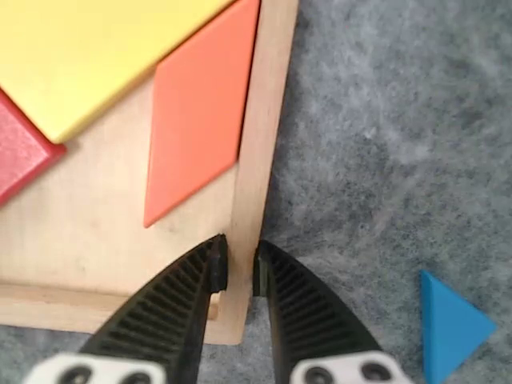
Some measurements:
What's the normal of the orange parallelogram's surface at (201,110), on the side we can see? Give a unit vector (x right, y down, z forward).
(-0.01, 0.27, -0.96)

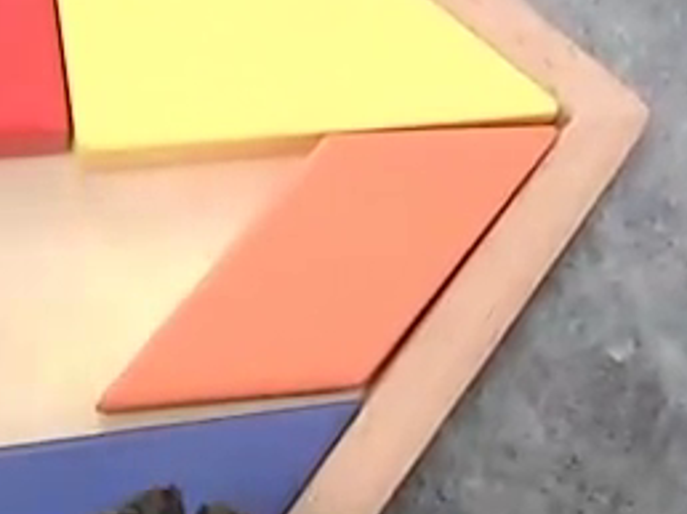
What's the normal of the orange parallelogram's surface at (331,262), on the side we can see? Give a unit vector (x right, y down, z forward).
(0.25, -0.23, -0.94)

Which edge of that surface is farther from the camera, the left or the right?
right

